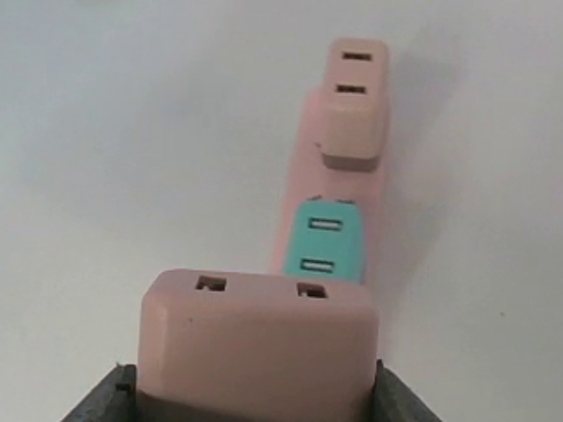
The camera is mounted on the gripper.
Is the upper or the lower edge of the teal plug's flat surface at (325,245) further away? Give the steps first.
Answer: Normal (right, down, forward): (-0.11, -0.54, -0.84)
Result: The upper edge
